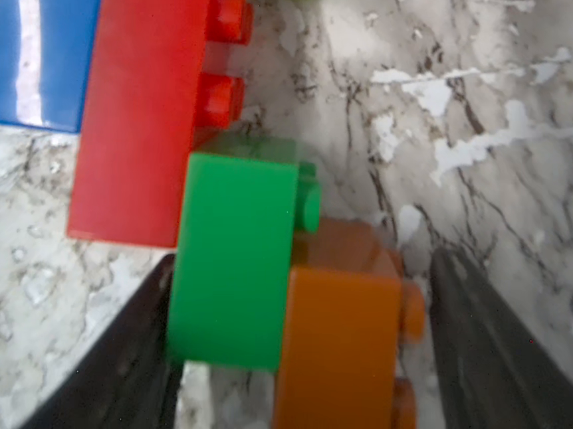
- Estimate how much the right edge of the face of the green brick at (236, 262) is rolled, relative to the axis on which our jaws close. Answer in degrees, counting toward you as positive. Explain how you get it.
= Normal (right, down, forward): [-0.03, 0.25, -0.97]
Line between the fingertips: [1.00, 0.01, -0.03]
Result: 0
